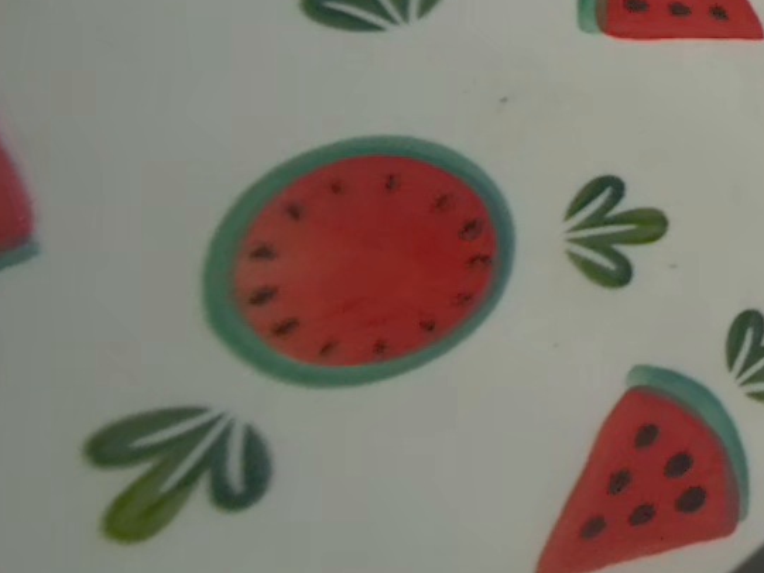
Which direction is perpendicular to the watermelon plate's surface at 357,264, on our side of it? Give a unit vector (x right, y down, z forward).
(0.02, -0.18, -0.98)
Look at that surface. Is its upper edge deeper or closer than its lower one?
deeper
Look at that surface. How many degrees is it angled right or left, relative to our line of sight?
0 degrees
